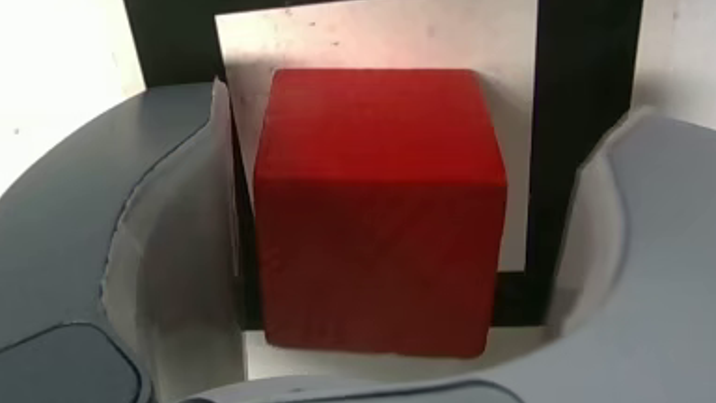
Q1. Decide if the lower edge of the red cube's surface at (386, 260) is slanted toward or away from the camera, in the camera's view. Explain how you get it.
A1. Normal (right, down, forward): (-0.01, 0.51, -0.86)
Result: Away

